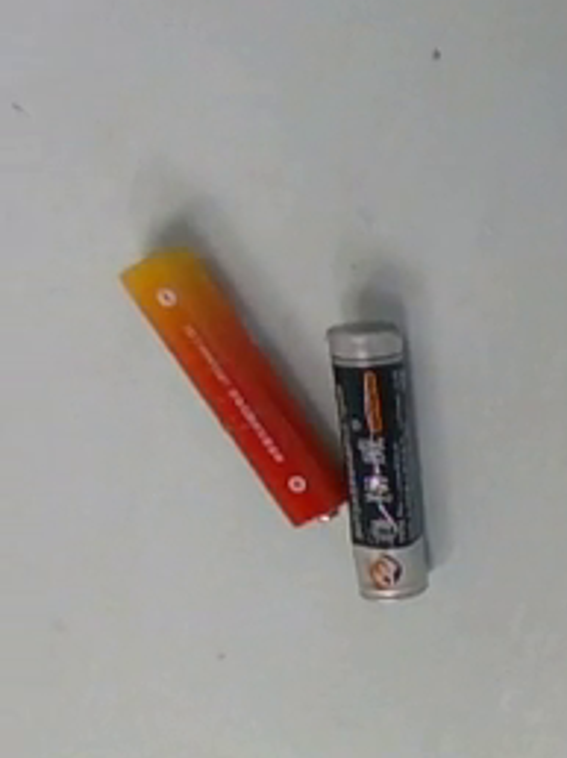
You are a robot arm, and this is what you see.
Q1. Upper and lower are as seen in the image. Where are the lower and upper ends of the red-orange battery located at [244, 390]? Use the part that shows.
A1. [332, 513] and [148, 257]

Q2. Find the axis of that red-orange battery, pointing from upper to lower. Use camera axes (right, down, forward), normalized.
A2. [0.52, 0.85, -0.05]

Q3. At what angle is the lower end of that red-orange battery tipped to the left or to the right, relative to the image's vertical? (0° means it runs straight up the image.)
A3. 36° to the right

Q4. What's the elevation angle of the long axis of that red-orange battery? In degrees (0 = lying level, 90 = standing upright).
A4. 1°

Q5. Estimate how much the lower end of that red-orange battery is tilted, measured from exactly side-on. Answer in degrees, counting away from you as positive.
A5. -3

